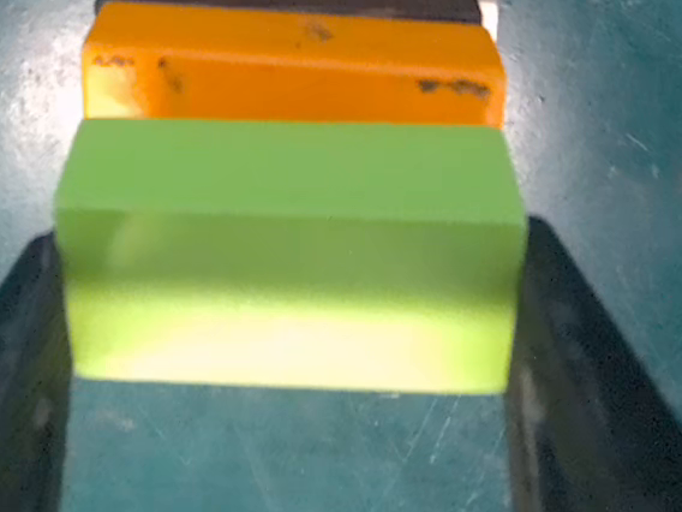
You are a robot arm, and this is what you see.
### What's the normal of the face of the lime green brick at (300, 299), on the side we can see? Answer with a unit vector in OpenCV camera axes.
[0.03, 0.64, -0.77]

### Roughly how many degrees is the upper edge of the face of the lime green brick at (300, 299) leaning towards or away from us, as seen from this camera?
Towards us by 42 degrees.

